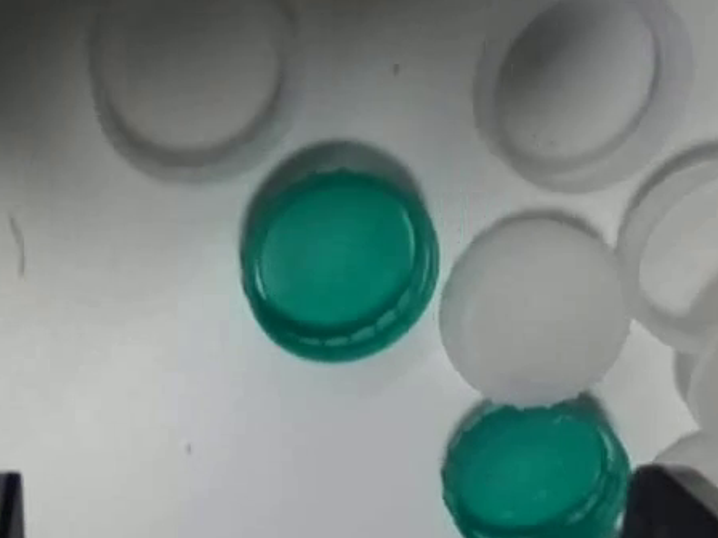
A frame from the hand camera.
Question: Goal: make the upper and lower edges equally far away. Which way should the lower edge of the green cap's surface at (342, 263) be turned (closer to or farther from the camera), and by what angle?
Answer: Turn it closer to the camera by 18 degrees

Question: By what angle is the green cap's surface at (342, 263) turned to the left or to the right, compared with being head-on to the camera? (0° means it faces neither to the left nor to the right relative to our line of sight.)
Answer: Right by 13 degrees

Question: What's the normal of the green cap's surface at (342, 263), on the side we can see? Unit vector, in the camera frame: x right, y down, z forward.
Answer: (0.23, 0.30, -0.93)

